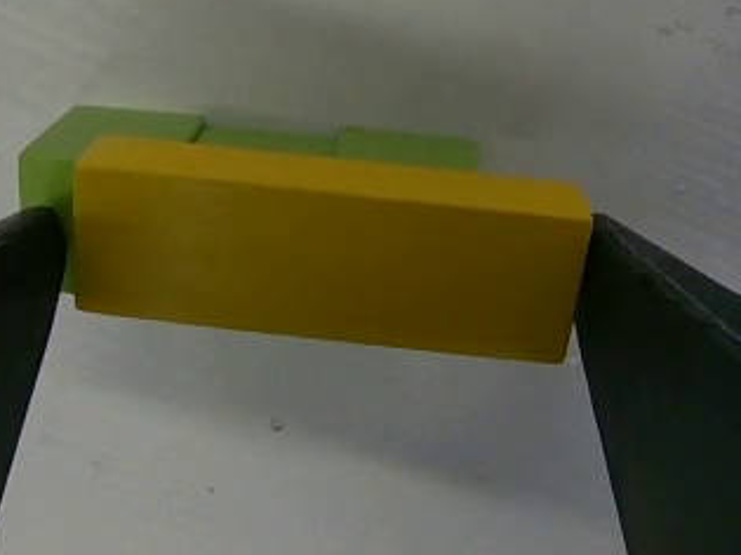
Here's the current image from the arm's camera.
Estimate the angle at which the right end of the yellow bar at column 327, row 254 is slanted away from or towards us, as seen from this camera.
towards by 4°
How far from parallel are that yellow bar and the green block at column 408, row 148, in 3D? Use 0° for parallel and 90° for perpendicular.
2°
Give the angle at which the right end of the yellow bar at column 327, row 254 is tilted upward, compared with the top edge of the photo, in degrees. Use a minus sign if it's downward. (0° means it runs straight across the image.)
-7
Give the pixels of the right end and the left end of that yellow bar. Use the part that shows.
column 587, row 284 and column 67, row 224
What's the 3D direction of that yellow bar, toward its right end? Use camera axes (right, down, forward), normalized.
x=0.99, y=0.11, z=-0.02
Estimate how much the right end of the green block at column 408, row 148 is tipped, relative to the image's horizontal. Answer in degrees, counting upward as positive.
-6
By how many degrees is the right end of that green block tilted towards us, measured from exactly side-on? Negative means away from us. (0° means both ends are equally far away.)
-3
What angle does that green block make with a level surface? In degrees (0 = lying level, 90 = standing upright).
2°
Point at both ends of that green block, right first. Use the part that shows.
column 479, row 155 and column 337, row 141
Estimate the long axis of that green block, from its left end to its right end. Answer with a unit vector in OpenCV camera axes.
x=0.99, y=0.10, z=0.02
